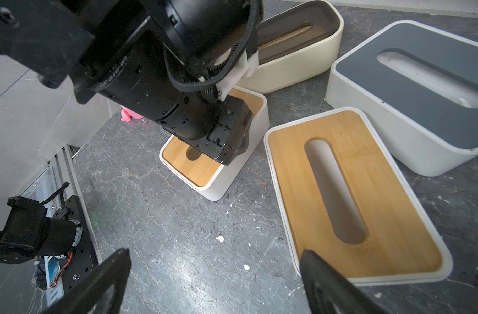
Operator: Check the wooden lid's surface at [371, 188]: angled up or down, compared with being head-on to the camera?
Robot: up
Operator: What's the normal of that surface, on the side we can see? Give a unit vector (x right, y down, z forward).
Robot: [-0.26, -0.43, -0.87]
